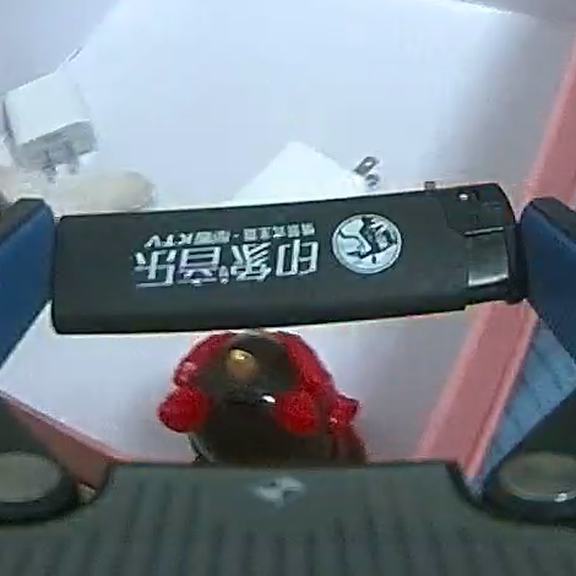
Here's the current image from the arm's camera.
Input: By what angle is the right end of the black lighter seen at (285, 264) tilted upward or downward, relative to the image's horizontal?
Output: upward by 5°
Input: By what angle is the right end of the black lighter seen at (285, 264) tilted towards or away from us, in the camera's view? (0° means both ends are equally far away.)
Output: away from us by 2°
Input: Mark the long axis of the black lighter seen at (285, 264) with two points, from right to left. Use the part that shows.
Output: (522, 235) and (47, 281)
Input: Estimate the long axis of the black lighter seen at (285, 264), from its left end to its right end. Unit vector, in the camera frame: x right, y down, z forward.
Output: (0.99, -0.10, 0.04)
